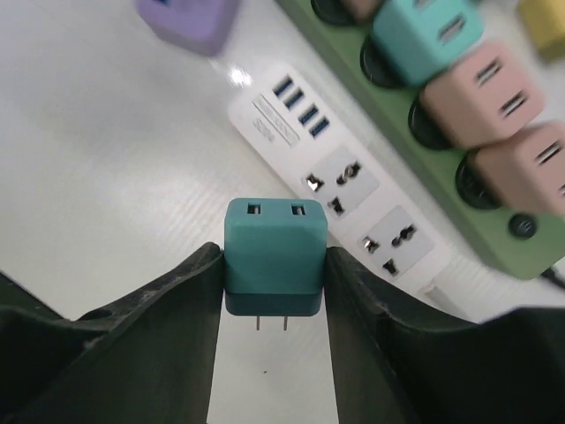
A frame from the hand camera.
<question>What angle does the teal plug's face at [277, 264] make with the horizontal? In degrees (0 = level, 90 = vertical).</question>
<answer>15 deg.</answer>
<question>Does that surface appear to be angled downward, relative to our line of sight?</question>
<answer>Yes.</answer>
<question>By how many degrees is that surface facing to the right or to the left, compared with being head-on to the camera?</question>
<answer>2 deg to the right.</answer>
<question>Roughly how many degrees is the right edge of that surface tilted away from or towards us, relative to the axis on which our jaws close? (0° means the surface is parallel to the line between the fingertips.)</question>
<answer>3 deg away from us.</answer>
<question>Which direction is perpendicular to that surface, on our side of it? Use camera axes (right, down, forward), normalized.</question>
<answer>[0.05, 0.35, -0.93]</answer>
